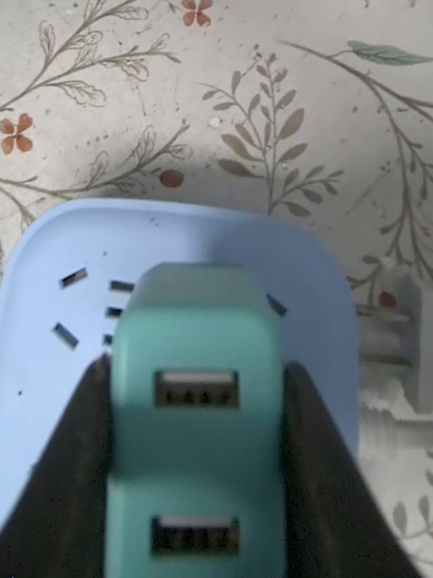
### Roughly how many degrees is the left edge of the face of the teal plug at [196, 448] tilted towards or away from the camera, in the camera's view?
2 deg away from the camera

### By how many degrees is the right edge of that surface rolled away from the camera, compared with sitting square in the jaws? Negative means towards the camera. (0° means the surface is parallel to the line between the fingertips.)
-2

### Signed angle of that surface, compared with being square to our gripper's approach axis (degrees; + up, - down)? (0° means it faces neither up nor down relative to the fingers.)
36

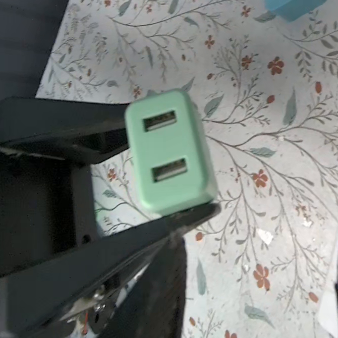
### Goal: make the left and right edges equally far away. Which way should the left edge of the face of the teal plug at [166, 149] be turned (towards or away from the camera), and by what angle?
turn it 12 deg towards the camera

